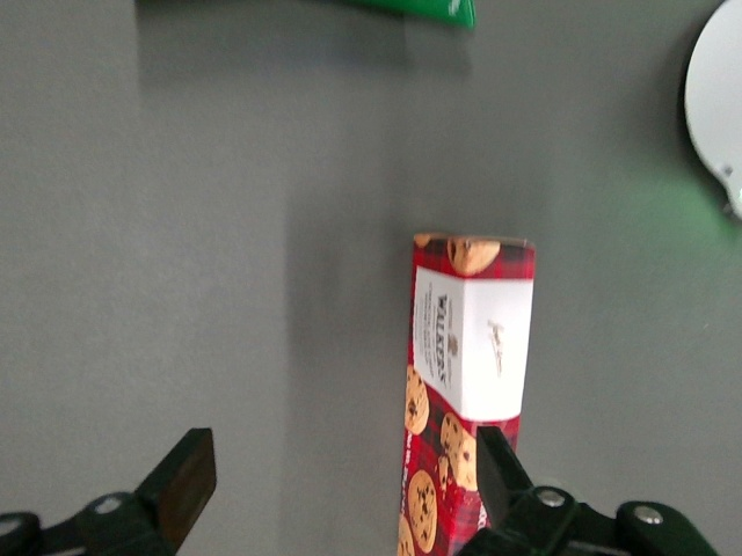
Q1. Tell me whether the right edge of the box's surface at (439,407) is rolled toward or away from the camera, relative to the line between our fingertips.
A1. toward

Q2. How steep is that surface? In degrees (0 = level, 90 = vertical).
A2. 86 degrees

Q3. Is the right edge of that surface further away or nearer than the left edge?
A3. nearer

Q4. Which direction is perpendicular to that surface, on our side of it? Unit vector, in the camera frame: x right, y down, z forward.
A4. [-0.96, 0.00, -0.27]

